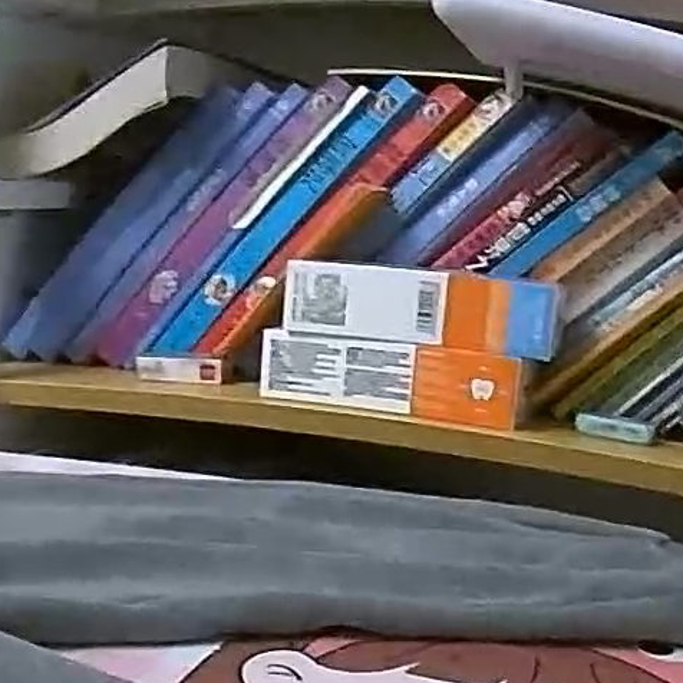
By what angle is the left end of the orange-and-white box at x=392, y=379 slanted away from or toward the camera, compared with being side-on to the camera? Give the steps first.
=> Ends: left x=261, y=362; right x=524, y=400
Axis, right to left (right, down, forward): [-0.93, -0.12, 0.34]
Result: 17 degrees away
